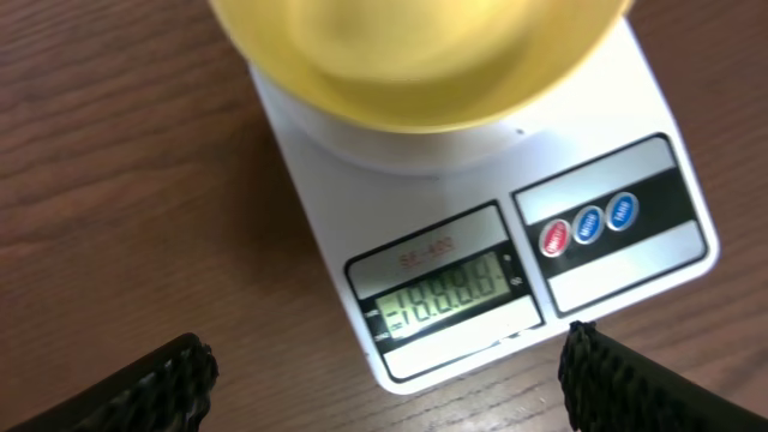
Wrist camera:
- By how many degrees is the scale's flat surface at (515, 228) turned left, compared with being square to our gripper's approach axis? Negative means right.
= 0
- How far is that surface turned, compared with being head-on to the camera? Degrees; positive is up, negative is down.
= -4
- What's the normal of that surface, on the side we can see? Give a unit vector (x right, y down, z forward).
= x=0.00, y=0.04, z=-1.00
